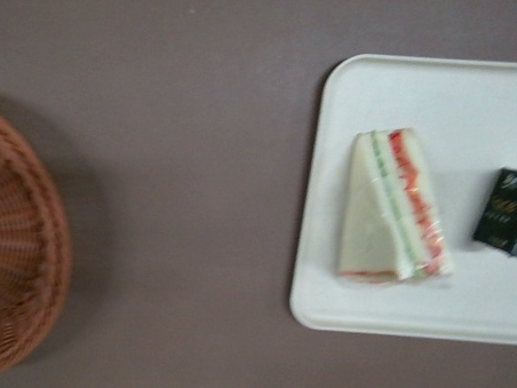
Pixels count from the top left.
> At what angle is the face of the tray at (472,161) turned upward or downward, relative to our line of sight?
down by 8°
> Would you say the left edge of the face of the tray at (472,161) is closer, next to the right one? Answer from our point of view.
yes
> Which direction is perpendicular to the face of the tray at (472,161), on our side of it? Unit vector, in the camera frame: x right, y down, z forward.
(0.17, 0.15, -0.97)
